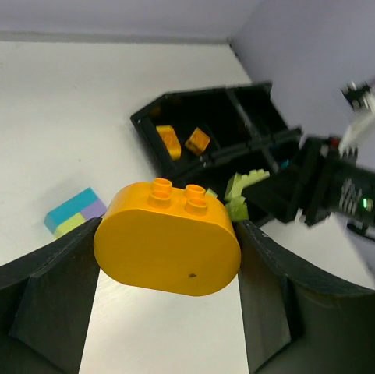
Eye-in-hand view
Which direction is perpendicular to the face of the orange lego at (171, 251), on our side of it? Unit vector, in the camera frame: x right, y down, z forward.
(0.00, 0.36, -0.93)
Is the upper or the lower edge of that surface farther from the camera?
Lower.
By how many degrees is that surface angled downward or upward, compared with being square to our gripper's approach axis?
Up by 28°.
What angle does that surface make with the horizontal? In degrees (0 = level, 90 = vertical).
57°.
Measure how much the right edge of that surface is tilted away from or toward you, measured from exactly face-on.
Toward by 4°.
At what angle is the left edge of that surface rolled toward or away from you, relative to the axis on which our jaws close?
Away by 2°.
